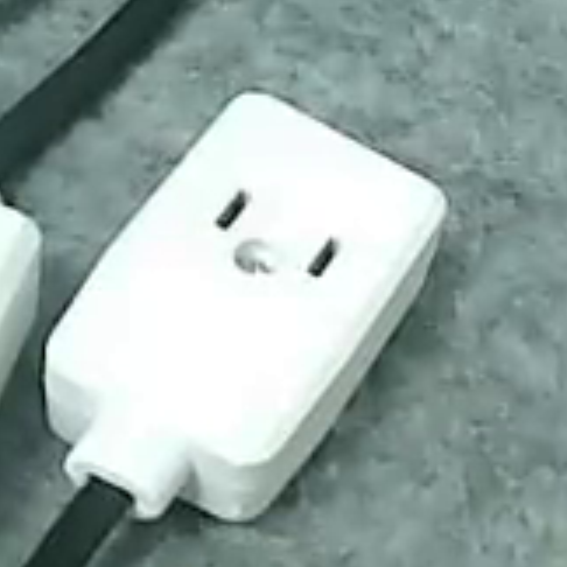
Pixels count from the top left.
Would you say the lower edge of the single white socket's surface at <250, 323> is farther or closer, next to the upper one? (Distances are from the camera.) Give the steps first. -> Normal (right, down, forward): (0.12, -0.55, -0.83)
Result: closer
